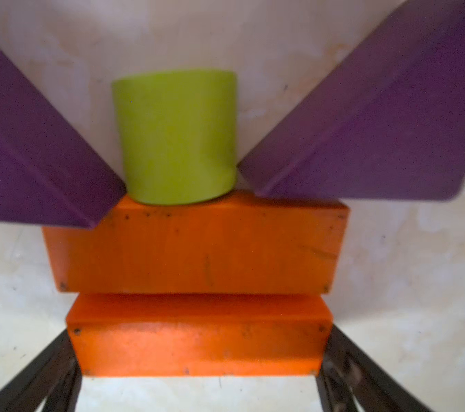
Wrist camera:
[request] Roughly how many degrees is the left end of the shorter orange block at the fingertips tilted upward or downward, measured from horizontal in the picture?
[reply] Downward by 1°
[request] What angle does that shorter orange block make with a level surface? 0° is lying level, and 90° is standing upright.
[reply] 0°
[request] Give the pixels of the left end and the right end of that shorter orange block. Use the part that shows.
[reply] <62, 339> and <337, 337>
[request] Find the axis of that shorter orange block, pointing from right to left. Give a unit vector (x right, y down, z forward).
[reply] [-0.99, 0.02, -0.17]
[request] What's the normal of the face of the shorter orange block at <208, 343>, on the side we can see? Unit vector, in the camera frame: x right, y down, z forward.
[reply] [0.17, 0.38, -0.91]
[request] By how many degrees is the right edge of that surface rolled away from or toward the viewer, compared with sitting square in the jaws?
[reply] Away from the viewer by 1°
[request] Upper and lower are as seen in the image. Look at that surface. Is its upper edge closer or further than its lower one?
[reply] Closer
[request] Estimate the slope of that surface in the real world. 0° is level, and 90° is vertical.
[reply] 2°
